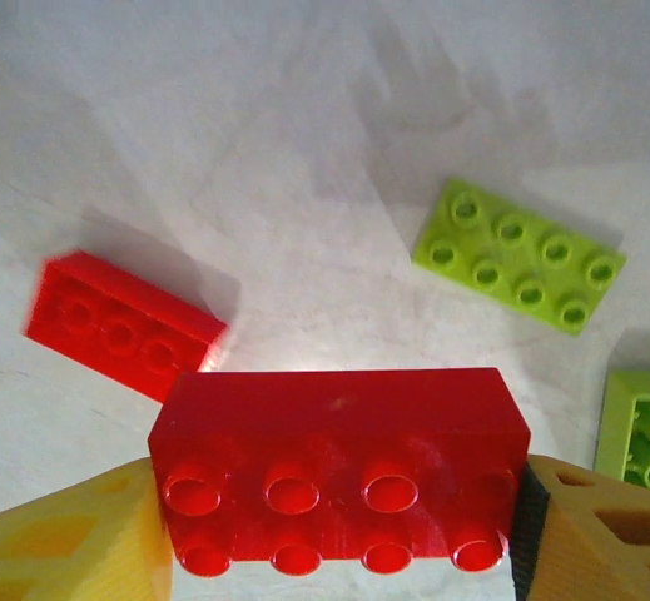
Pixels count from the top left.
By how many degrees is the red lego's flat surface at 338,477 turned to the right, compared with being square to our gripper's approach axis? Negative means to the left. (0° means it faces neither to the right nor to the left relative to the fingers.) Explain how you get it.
Normal (right, down, forward): [-0.02, 0.31, -0.95]
Fingers: [0.03, -0.44, 0.90]
Result: 1
